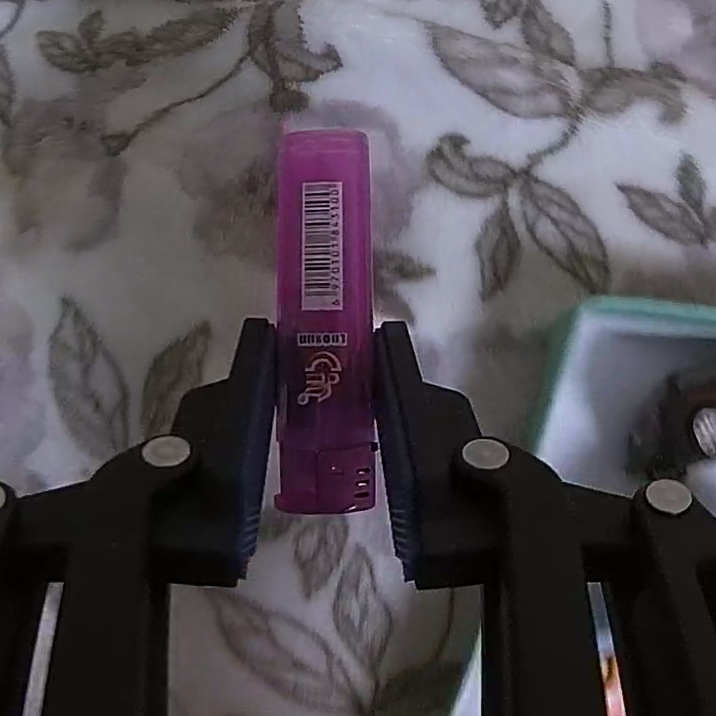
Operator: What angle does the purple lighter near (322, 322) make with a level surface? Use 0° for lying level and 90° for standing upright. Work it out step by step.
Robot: Ends: upper (324, 130); lower (320, 513)
Axis, lower to upper (right, down, forward): (0.00, -1.00, 0.01)
Up: (-0.06, -0.06, -1.00)
Result: 3°
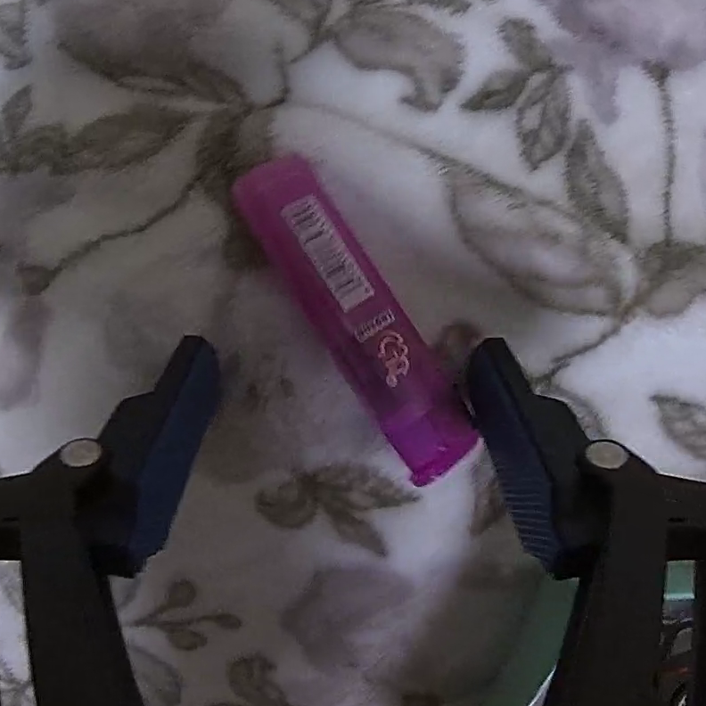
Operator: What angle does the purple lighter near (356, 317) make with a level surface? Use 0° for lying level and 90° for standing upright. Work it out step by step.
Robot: Ends: lower (450, 470); upper (265, 161)
Axis, upper to lower (right, down, forward): (0.50, 0.86, -0.06)
Up: (-0.02, -0.01, -1.00)
Result: 3°
